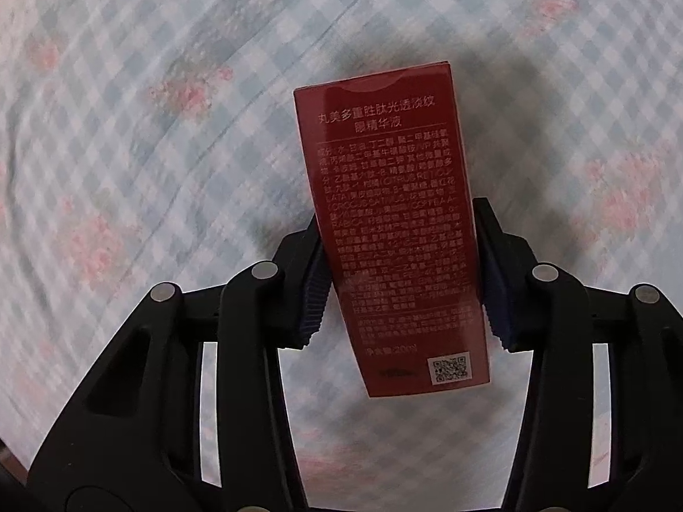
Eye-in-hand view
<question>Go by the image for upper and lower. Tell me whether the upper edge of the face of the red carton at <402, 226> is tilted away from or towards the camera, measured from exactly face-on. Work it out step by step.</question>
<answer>Normal (right, down, forward): [-0.18, 0.37, -0.91]
Result: towards</answer>
